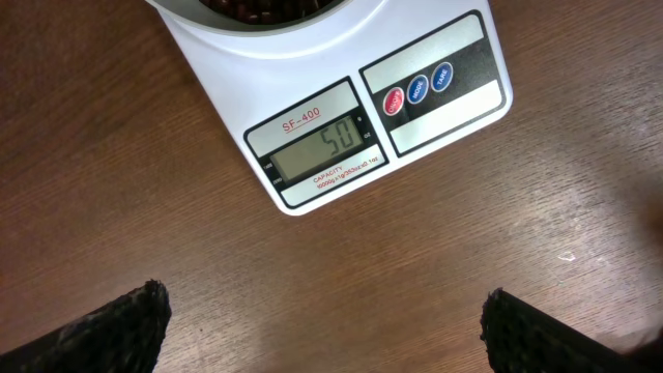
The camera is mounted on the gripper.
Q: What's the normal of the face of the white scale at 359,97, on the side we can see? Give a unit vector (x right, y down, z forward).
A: [0.03, 0.36, -0.93]
